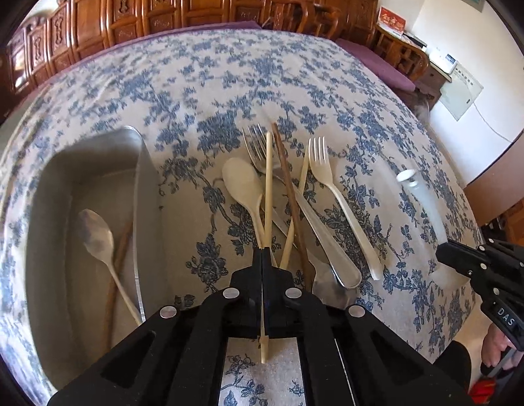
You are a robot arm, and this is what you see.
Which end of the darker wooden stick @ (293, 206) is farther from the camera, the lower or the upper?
The upper end
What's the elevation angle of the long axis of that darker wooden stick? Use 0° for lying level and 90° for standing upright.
0 degrees
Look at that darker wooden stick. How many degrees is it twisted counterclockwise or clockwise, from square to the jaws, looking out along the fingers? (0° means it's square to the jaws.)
10 degrees counterclockwise
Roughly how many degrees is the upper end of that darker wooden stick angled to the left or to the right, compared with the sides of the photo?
12 degrees to the left
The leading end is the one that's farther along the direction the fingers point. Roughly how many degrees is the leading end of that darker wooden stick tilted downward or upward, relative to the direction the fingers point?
48 degrees upward
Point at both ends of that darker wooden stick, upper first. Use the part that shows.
(273, 122) and (310, 291)
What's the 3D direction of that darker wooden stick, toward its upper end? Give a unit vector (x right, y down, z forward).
[-0.13, -0.89, 0.44]
